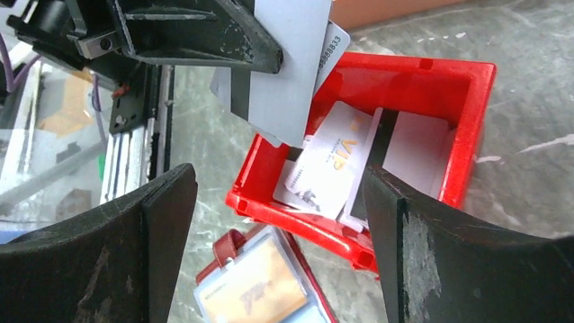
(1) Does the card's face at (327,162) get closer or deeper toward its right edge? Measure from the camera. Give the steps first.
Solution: Normal (right, down, forward): [-0.54, -0.25, -0.80]
Result: Closer.
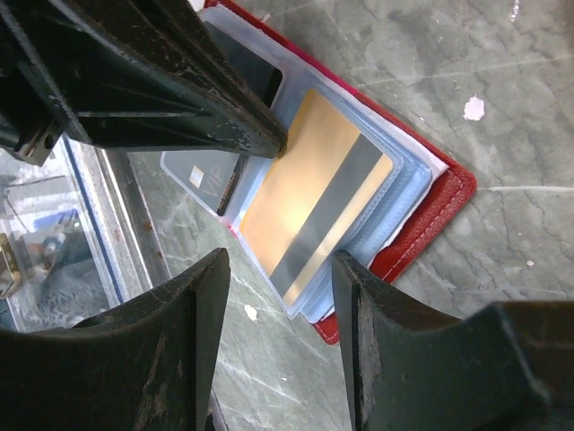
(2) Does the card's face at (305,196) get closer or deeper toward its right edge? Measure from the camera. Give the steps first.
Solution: Normal (right, down, forward): [-0.70, 0.10, -0.71]
Result: Closer.
